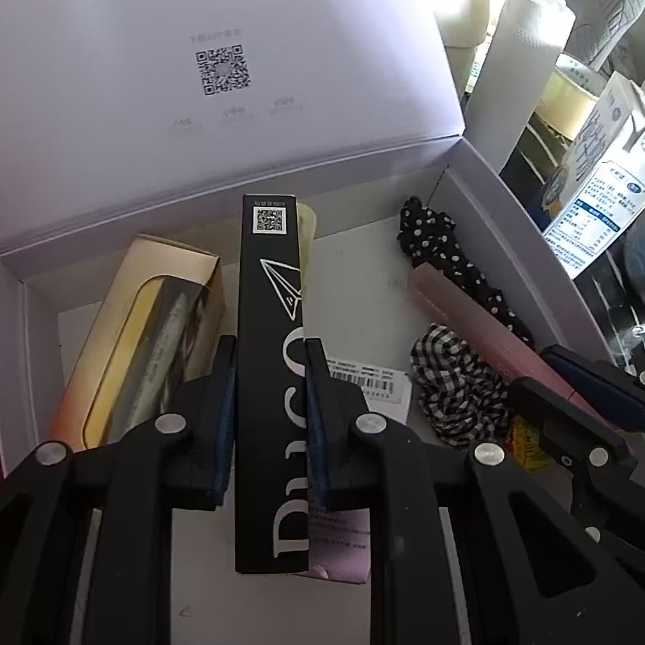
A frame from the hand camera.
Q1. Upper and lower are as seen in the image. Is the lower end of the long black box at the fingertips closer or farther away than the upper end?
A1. Closer.

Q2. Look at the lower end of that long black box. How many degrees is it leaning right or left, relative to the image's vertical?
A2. 1 deg right.

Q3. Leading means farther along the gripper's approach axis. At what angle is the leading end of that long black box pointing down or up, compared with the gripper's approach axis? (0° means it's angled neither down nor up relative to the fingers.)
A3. 44 deg up.

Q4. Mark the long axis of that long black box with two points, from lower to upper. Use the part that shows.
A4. <272, 573> and <268, 195>

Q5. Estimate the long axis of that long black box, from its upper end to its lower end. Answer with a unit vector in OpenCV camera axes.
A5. (0.07, 0.94, -0.34)

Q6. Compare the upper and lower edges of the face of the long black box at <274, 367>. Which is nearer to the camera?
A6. The lower edge.

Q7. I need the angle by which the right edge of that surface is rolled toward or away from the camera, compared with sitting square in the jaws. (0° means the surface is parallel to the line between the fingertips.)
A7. 2 deg away from the camera.

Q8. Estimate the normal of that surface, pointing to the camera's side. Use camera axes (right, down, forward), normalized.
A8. (0.18, -0.35, -0.92)

